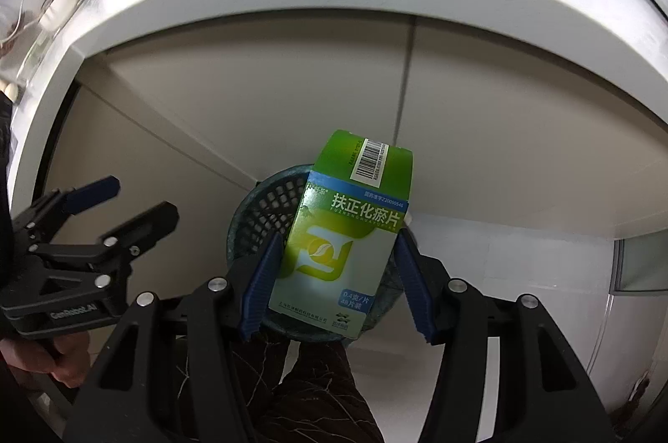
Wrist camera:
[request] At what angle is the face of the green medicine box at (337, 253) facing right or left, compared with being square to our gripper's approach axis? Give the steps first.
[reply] Normal (right, down, forward): (-0.08, 0.07, -0.99)
Fingers: (0.02, -0.43, 0.90)
Result: 4 deg left
